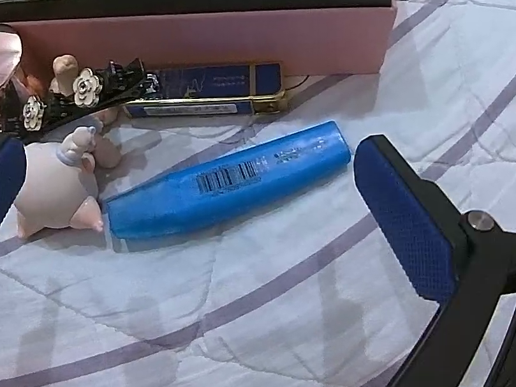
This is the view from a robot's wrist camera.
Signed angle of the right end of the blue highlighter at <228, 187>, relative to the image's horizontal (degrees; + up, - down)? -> 19
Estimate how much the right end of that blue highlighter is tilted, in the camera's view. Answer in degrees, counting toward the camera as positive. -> -1
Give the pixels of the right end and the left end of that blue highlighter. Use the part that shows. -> <346, 139> and <106, 223>
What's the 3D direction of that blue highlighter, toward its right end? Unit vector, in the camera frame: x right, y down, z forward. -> [0.94, -0.34, 0.07]
